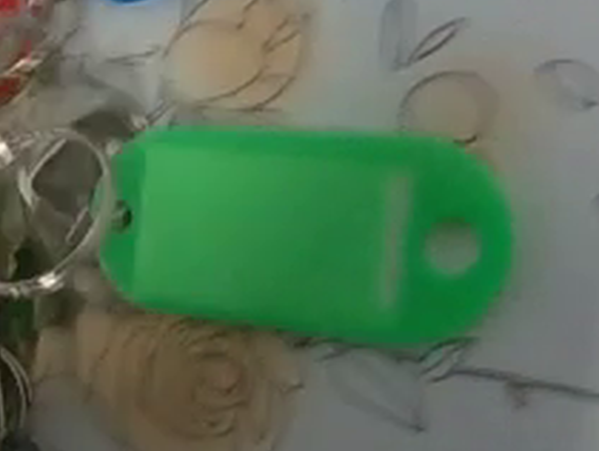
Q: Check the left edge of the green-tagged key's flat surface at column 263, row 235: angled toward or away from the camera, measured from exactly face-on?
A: away from the camera
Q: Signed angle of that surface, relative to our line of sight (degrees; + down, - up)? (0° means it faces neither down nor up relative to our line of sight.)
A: -1
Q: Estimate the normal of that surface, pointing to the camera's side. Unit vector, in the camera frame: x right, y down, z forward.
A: [-0.38, -0.02, -0.92]
